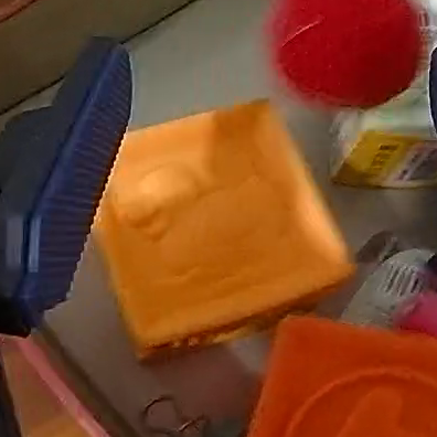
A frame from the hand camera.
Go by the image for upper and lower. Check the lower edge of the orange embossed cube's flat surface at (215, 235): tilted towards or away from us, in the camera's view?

Towards us

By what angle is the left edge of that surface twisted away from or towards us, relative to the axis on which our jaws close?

9 degrees towards us

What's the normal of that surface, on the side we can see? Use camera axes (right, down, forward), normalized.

(0.09, -0.30, -0.95)

